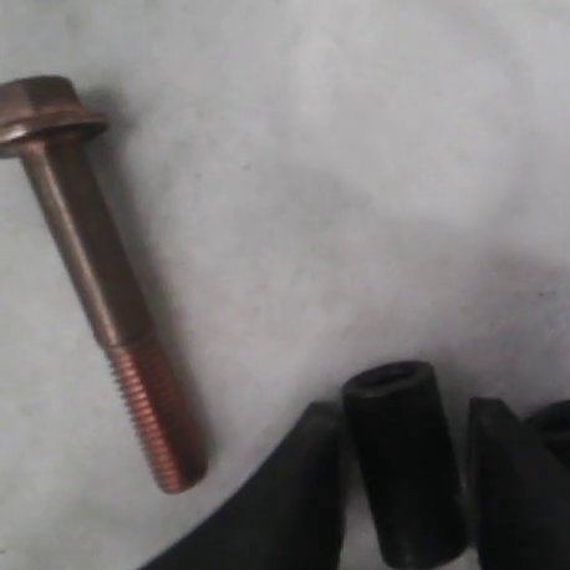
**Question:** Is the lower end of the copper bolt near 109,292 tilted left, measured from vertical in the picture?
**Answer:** No

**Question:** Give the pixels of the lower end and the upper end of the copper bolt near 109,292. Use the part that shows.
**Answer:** 192,485 and 19,80

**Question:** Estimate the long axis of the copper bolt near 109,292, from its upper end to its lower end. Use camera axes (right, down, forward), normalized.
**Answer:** (0.33, 0.93, 0.16)

